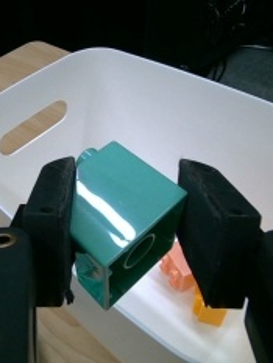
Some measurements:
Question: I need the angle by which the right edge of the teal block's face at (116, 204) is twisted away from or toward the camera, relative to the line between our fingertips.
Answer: 4 deg toward the camera

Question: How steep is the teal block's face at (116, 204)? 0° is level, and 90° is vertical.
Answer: 3 deg

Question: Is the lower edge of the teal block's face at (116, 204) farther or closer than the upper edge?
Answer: closer

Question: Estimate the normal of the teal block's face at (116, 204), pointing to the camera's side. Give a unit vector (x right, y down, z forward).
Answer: (0.02, -0.63, -0.78)

